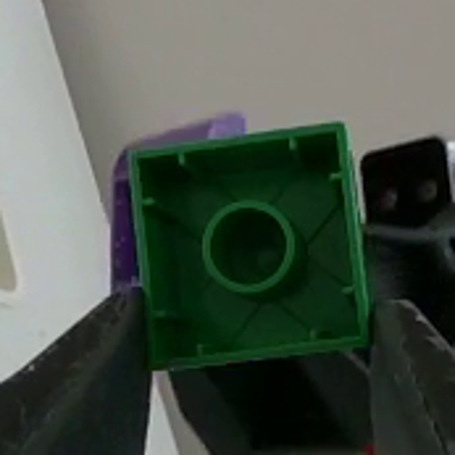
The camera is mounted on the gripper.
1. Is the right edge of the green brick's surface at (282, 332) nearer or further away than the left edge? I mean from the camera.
Nearer.
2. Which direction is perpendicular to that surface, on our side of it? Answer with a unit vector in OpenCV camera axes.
(-0.23, -0.06, -0.97)
